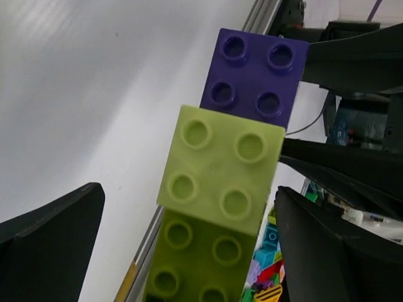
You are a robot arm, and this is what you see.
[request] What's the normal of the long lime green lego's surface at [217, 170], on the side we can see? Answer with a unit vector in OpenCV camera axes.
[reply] x=-0.15, y=-0.03, z=-0.99
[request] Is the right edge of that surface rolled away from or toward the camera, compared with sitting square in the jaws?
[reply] Toward the camera
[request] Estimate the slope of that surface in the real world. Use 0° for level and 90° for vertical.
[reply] 69°
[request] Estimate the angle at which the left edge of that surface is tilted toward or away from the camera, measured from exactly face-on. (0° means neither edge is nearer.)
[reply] Away from the camera by 6°
